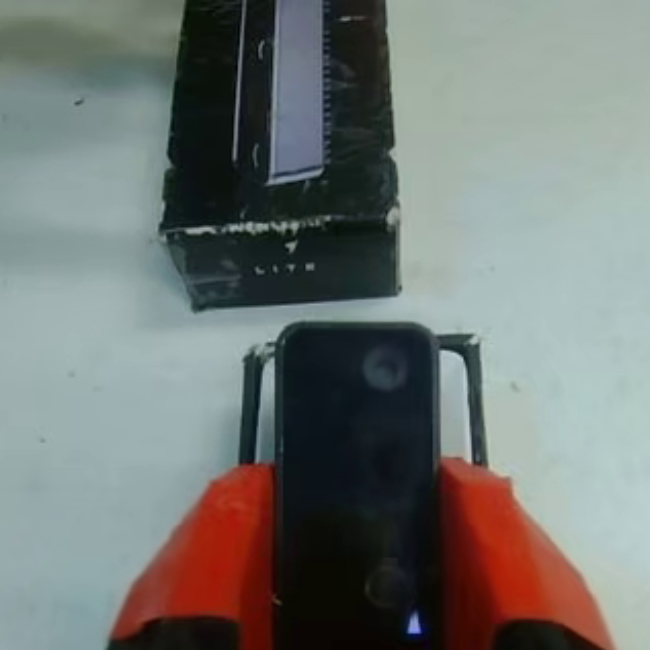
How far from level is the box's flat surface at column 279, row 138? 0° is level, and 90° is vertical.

1 deg

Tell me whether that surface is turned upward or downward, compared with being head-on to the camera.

up

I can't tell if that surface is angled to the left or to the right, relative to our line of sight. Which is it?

left

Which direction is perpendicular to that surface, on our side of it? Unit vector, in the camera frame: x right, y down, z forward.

[-0.09, -0.61, -0.79]

